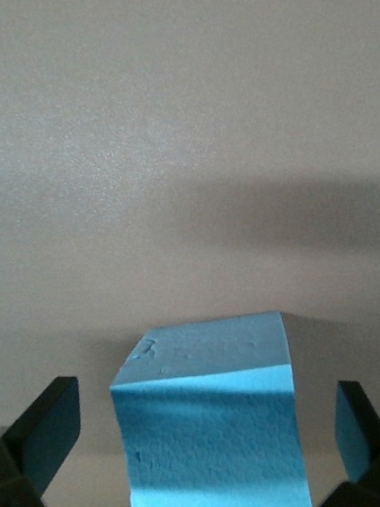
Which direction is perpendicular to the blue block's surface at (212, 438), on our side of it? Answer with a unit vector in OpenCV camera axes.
[-0.11, 0.12, -0.99]
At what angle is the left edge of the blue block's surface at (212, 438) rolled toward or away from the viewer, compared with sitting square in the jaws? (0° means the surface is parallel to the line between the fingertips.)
0 degrees.
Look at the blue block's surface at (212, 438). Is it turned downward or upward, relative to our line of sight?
Down.
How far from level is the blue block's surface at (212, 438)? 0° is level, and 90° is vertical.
2 degrees.
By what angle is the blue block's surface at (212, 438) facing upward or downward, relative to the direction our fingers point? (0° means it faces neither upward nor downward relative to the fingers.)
0 degrees.
